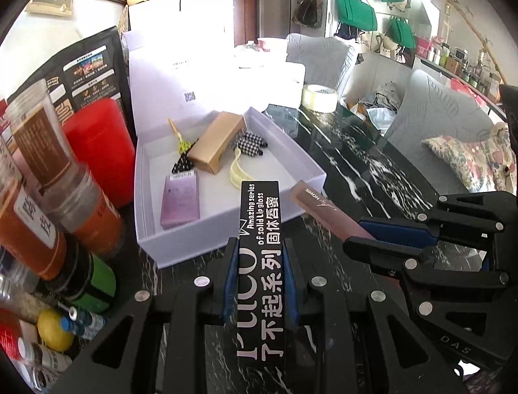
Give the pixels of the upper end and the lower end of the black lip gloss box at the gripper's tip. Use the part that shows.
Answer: (260, 180) and (262, 368)
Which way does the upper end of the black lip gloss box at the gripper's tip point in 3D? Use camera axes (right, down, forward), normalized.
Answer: [-0.01, -0.84, 0.55]
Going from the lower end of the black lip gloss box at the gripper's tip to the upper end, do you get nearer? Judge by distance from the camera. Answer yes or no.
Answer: No.
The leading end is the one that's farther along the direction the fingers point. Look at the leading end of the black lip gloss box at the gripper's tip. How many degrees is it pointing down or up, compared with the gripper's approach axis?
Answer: 40 degrees up.
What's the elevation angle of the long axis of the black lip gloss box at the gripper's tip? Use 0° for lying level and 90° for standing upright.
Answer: 8 degrees.
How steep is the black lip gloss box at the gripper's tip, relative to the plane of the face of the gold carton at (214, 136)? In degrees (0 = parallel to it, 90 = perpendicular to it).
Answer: 11 degrees.
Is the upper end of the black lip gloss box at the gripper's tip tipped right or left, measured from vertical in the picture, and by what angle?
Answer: 1 degree left.
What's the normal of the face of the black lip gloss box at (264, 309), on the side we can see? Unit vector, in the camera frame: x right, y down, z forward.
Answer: [-0.02, -0.56, -0.83]
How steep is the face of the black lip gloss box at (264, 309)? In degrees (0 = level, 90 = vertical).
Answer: 7 degrees.
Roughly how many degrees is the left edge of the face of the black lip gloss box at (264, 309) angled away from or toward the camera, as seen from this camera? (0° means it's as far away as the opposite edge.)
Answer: 0 degrees.
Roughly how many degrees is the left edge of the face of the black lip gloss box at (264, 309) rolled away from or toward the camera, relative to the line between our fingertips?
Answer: 2 degrees away.
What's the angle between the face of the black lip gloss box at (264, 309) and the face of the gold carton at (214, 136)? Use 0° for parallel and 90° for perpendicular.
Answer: 13 degrees.
